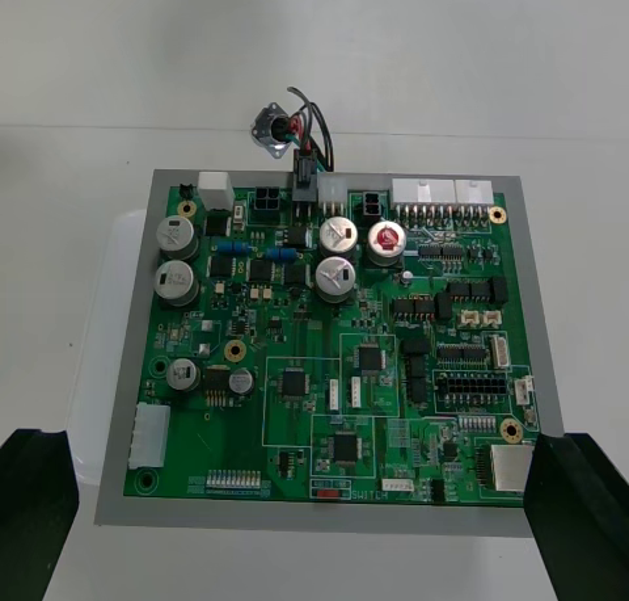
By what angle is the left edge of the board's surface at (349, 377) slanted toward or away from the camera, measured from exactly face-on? Toward the camera by 3°
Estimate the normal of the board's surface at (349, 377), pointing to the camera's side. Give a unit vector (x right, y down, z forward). [0.00, -0.25, -0.97]
